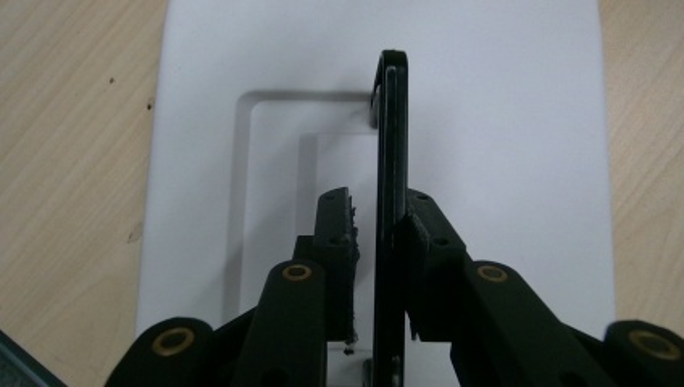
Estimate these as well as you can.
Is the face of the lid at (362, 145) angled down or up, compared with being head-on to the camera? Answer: up
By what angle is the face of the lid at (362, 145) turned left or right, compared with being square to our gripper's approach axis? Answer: left by 1°
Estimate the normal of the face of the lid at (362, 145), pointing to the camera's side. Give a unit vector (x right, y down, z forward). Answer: [-0.01, -0.08, -1.00]
